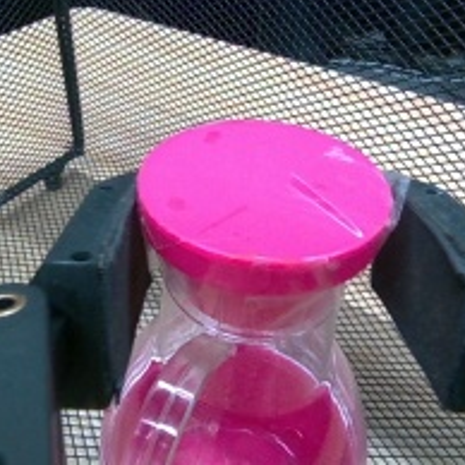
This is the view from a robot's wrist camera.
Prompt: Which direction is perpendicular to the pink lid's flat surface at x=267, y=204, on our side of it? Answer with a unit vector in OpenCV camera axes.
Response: (0.06, -0.77, -0.63)

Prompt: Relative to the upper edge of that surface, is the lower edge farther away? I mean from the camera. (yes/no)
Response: No

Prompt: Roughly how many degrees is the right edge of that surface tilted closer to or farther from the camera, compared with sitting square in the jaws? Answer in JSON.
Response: {"direction": "farther", "degrees": 2}

